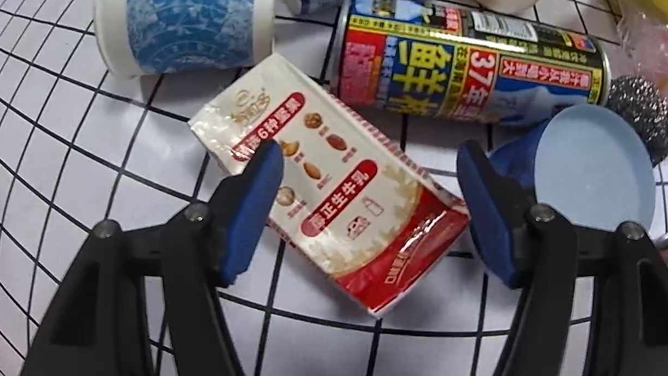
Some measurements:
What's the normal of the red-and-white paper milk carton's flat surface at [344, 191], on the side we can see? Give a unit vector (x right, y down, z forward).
(-0.03, -0.14, -0.99)
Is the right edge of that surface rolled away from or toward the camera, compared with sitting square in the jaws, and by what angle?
Away from the camera by 2°.
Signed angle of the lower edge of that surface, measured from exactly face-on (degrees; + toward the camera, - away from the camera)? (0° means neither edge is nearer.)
7
